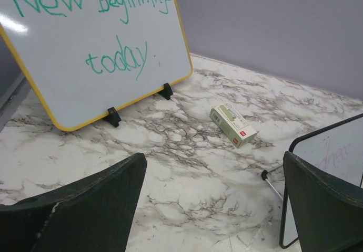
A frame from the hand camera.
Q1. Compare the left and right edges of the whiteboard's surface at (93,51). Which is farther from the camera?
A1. Right

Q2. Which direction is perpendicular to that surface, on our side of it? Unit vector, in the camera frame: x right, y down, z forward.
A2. [0.68, 0.10, -0.72]

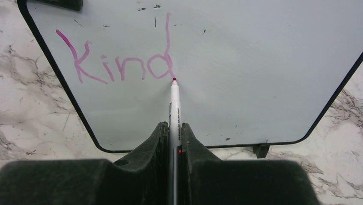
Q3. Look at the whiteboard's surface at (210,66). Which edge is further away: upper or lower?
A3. Lower

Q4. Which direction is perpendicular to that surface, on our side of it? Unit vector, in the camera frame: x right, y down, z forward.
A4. [0.03, 0.67, -0.75]

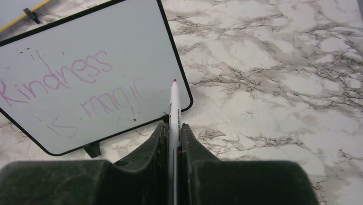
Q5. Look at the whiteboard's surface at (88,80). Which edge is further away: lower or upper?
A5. Lower

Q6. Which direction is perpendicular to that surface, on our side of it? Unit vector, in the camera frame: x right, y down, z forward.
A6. [0.16, 0.52, -0.84]

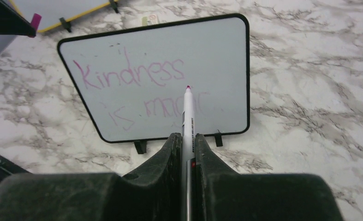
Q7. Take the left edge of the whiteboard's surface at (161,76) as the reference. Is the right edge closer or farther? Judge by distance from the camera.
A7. Closer

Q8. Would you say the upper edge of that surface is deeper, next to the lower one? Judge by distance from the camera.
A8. No

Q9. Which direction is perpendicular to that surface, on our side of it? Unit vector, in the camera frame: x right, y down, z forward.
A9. [-0.14, 0.53, -0.84]

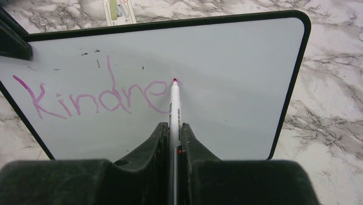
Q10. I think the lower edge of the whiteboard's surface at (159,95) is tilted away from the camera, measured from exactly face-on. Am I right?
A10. Yes

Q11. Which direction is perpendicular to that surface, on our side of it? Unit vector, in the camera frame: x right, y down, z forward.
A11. [0.06, 0.56, -0.83]

